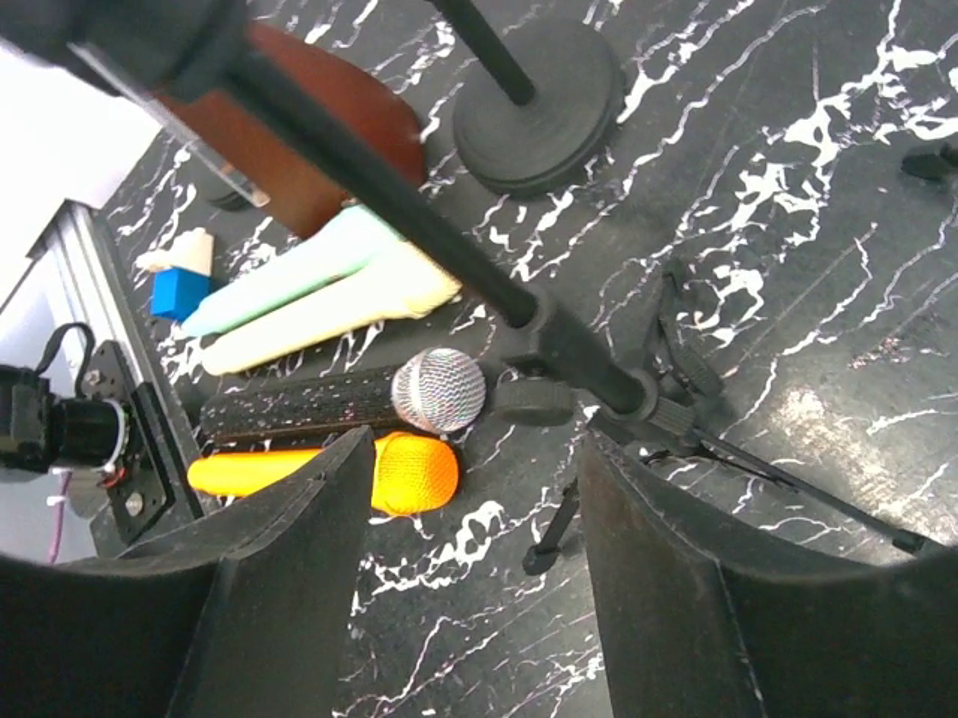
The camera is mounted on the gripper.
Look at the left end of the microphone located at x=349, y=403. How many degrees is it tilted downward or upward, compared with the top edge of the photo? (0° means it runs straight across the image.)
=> 8° down
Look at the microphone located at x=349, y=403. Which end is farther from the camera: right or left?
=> Left
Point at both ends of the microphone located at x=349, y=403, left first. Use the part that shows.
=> x=199, y=423 and x=485, y=384
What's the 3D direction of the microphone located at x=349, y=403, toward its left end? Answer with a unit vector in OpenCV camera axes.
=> (-0.84, 0.14, 0.52)
